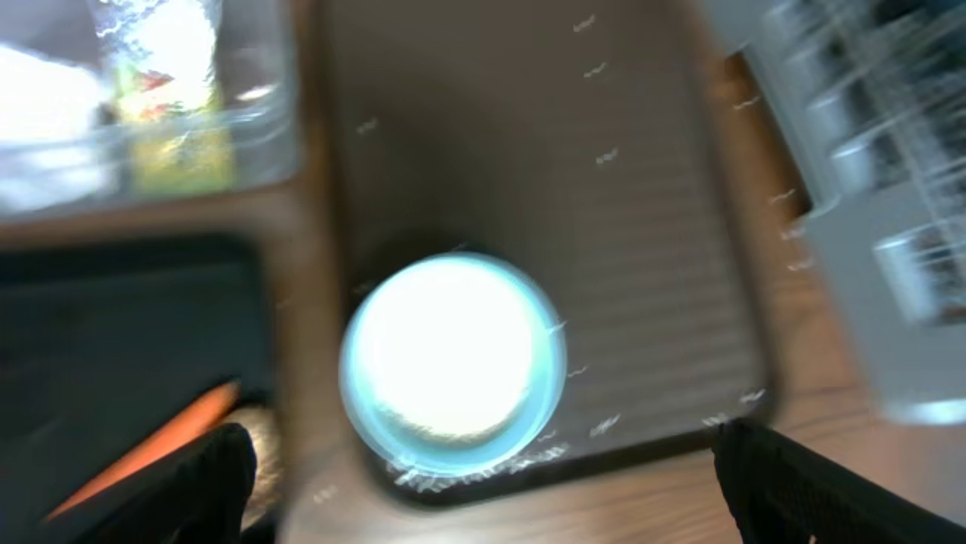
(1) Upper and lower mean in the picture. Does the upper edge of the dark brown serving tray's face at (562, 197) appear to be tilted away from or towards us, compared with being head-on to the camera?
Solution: Away.
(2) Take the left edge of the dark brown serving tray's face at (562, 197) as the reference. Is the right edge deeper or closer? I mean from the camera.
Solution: Deeper.
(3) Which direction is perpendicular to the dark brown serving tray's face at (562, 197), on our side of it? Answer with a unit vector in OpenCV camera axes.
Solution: [0.16, -0.23, -0.96]
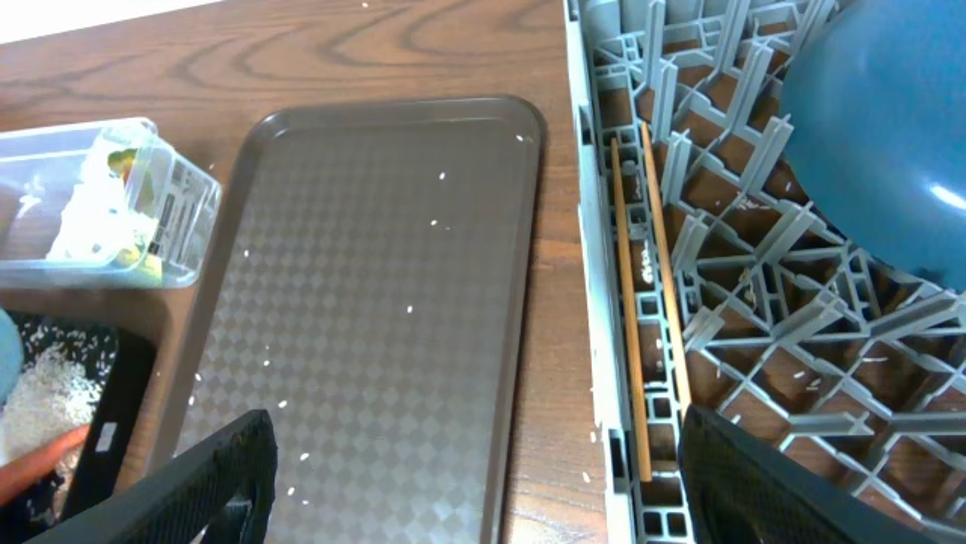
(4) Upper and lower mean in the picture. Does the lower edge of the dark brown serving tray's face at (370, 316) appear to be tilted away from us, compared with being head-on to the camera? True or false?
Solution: False.
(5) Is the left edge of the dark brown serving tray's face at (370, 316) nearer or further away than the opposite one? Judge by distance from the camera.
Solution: Further away.
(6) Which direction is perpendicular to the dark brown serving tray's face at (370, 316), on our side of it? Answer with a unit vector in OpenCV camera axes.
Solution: [-0.25, -0.31, -0.92]
